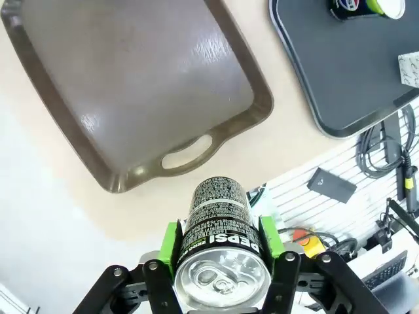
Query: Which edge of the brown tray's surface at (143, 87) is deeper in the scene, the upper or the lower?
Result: lower
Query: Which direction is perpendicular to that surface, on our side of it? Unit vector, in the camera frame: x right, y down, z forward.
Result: x=0.04, y=0.42, z=-0.90
